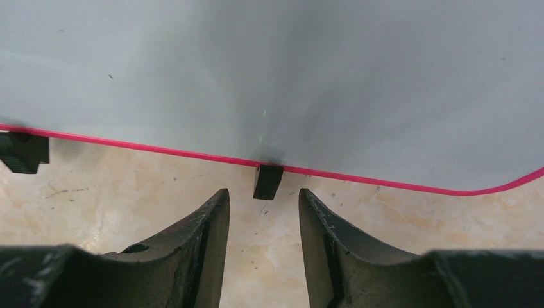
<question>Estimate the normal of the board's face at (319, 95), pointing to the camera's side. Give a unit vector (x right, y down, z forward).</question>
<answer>(0.01, 0.30, -0.95)</answer>
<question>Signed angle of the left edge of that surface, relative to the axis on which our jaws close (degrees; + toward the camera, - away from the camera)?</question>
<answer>0</answer>
